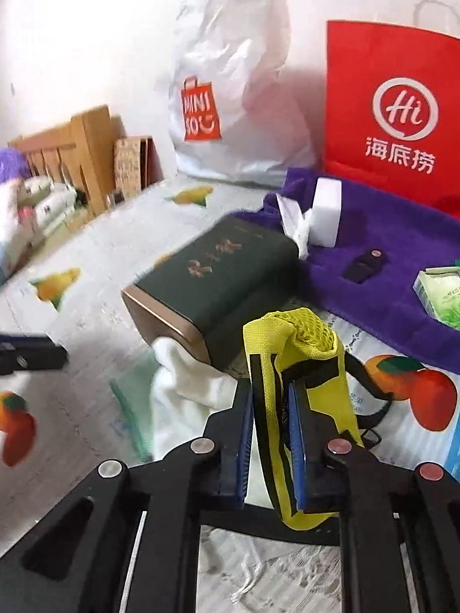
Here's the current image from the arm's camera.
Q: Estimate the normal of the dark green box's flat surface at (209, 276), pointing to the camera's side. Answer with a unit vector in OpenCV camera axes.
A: (-0.11, -0.67, -0.73)
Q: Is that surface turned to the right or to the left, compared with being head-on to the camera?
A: left
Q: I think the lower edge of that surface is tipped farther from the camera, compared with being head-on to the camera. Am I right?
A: no
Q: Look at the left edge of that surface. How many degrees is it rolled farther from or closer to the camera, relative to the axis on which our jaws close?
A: 1° farther
